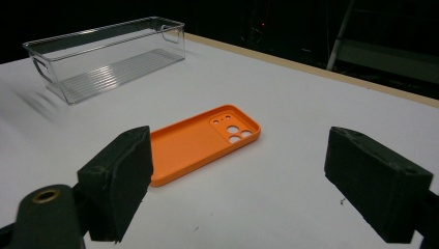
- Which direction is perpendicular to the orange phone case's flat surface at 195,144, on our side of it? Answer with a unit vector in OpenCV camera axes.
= (0.02, -0.79, -0.62)
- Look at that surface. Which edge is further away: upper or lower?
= The upper edge
